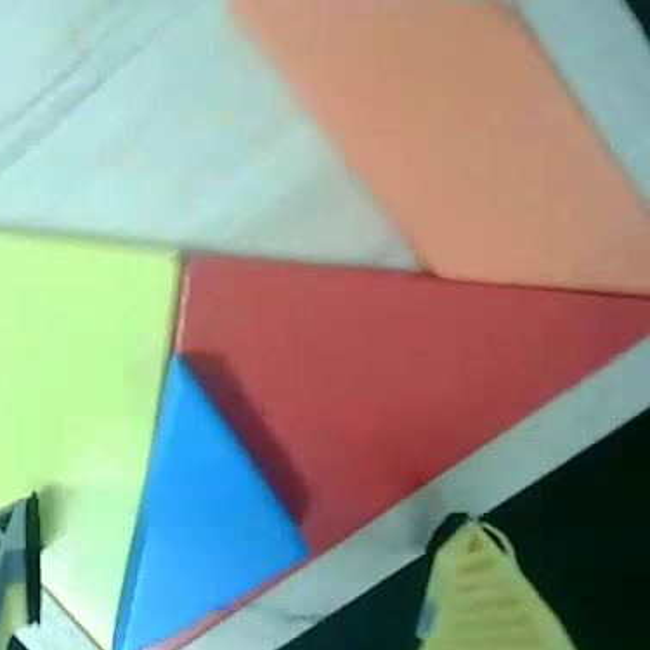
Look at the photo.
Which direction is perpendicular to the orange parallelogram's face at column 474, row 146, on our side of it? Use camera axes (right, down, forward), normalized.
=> [0.19, 0.24, -0.95]
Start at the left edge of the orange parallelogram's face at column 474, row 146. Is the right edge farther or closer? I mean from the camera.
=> Farther
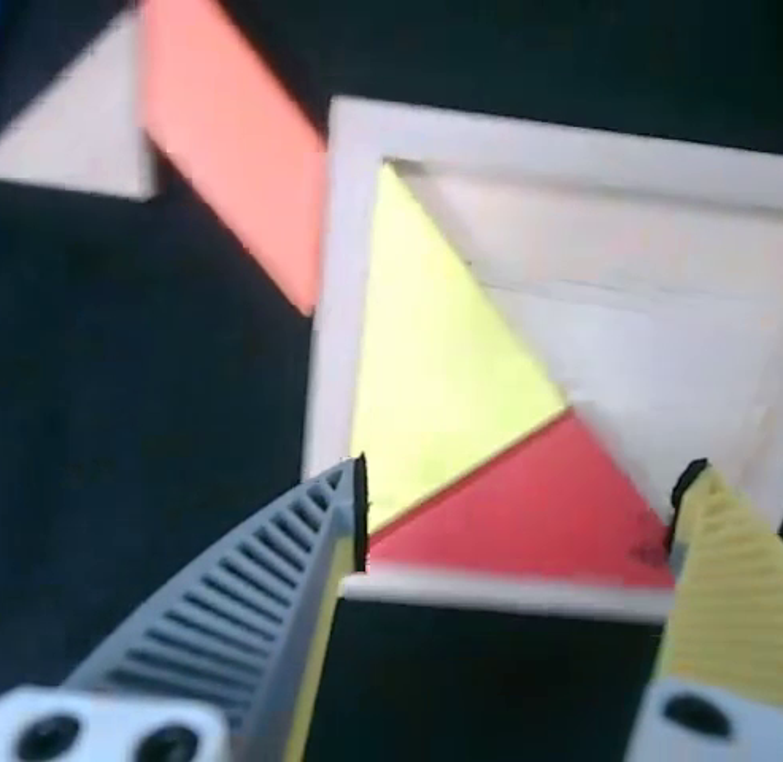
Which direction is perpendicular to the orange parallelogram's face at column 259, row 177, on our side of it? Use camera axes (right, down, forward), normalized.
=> [-0.04, 0.47, -0.88]
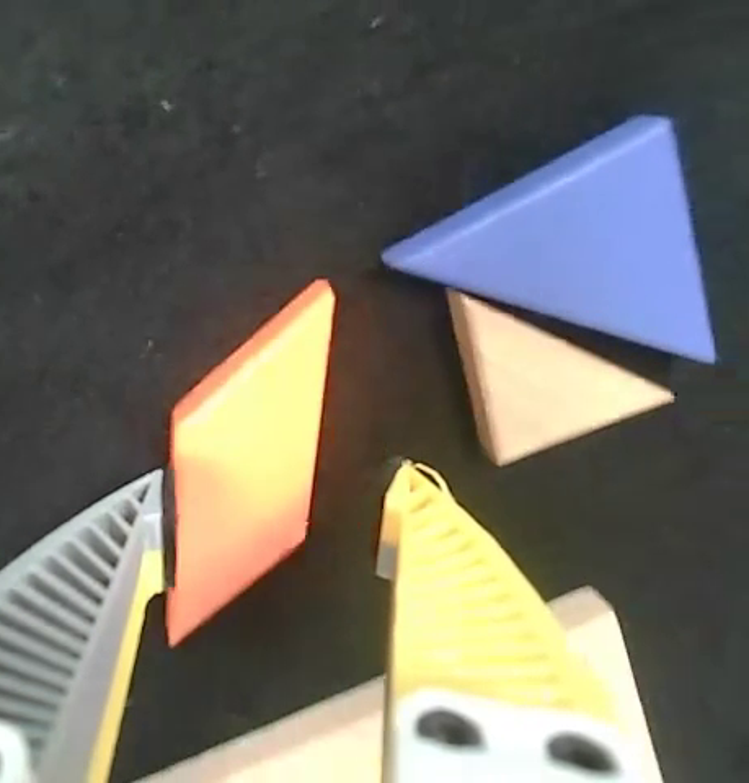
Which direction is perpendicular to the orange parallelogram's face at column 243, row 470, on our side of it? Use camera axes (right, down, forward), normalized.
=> [0.48, 0.44, -0.76]
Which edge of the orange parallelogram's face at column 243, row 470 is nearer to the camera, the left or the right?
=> Left
